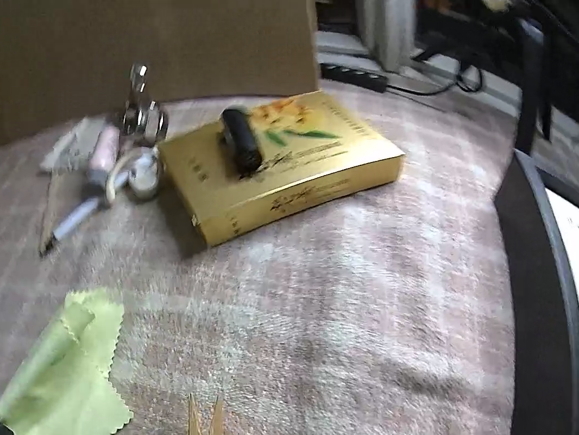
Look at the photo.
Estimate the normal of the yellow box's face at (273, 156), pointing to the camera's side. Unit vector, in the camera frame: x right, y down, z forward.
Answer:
x=-0.03, y=-0.65, z=-0.76
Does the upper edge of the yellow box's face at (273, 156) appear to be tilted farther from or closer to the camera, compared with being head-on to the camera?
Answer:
Farther
